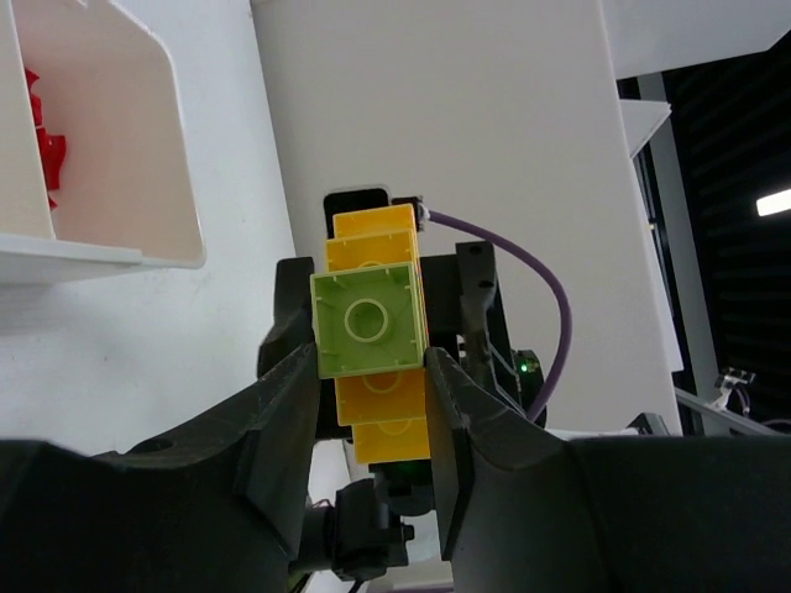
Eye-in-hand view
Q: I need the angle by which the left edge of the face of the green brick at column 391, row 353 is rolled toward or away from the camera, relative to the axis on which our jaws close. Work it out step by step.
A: Normal (right, down, forward): x=-0.15, y=-0.08, z=-0.99
Line between the fingertips: x=1.00, y=-0.01, z=-0.01
Result: Away from the camera by 8°
